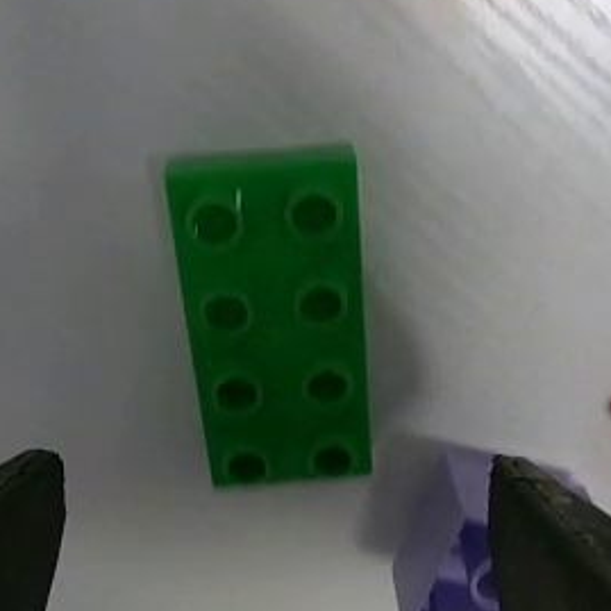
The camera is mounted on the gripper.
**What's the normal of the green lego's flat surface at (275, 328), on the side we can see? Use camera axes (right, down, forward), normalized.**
x=0.08, y=0.41, z=-0.91

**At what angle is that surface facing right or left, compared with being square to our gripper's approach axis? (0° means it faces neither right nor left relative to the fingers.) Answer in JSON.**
{"direction": "right", "degrees": 5}

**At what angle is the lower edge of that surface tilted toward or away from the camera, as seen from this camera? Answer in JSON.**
{"direction": "away", "degrees": 26}

